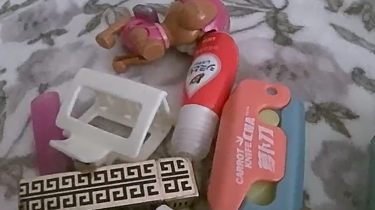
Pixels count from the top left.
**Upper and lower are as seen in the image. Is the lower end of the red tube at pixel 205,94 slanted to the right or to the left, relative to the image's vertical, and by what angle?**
17 degrees left

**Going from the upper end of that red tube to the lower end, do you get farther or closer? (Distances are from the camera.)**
closer

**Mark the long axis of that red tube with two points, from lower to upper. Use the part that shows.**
186,157 and 223,32

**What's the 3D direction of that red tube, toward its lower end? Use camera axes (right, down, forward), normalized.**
[-0.27, 0.85, -0.45]

